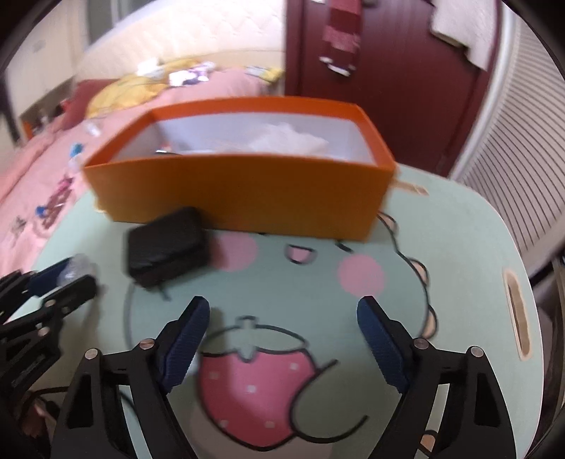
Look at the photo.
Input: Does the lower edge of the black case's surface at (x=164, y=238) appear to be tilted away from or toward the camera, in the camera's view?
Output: toward
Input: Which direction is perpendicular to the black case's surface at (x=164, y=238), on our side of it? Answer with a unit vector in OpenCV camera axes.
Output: x=0.02, y=-0.63, z=-0.78
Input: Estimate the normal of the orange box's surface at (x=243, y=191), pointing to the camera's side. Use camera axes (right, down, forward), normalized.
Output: x=-0.08, y=0.77, z=-0.63
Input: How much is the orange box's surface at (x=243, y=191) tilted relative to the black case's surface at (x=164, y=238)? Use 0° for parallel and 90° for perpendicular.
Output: 90°
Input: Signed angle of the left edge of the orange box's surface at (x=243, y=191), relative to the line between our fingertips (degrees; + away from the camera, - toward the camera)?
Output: 5
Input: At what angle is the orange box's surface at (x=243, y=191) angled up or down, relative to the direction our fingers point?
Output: down by 39°
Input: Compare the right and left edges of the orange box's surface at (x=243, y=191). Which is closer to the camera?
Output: right
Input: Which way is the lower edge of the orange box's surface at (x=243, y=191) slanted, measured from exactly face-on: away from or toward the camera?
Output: away
